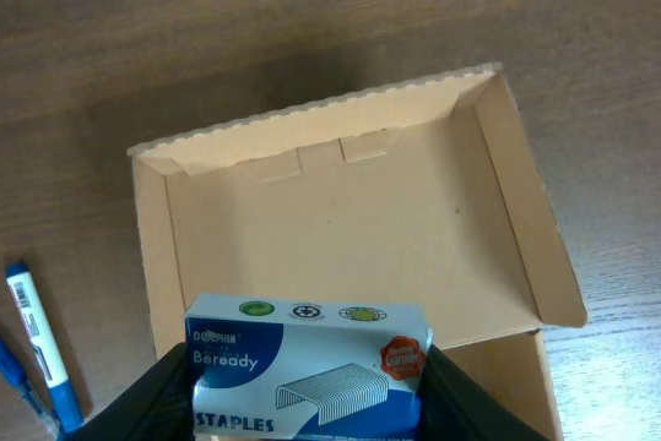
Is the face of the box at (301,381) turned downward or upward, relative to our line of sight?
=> Downward.
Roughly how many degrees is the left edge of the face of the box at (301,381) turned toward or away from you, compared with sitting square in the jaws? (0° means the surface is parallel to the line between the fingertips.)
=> Away from me by 3 degrees.
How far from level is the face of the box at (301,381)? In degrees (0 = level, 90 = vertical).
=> 7 degrees.
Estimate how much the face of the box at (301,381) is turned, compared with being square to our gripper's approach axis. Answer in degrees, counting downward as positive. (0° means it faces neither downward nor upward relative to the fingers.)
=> -17
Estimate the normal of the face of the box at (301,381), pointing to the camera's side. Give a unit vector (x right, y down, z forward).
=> (0.00, 0.15, -0.99)
